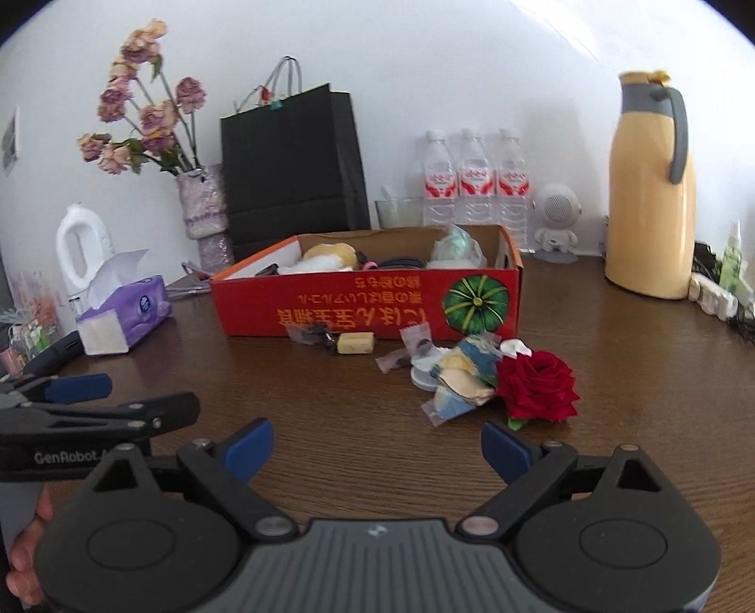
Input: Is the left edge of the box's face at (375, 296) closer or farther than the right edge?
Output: Farther
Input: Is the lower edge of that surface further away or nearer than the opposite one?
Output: Further away
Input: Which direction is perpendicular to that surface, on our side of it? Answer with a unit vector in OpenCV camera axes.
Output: [-0.25, 0.42, -0.87]
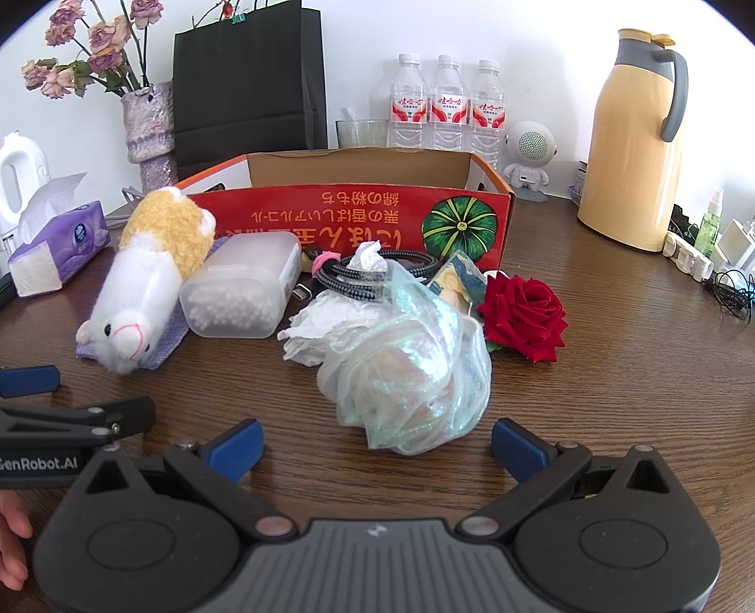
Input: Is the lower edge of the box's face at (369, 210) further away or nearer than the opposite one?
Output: Further away
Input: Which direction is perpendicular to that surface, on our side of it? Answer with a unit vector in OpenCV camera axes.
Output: [-0.12, 0.58, -0.81]
